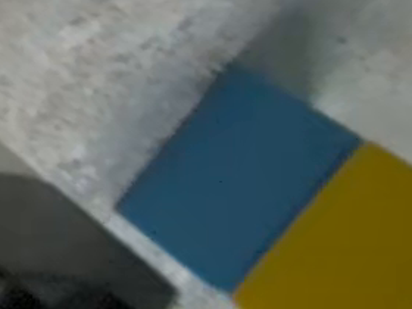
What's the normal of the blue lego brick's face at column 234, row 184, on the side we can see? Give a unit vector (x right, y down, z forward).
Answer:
[-0.31, -0.22, -0.93]
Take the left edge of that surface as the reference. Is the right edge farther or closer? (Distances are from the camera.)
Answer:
closer
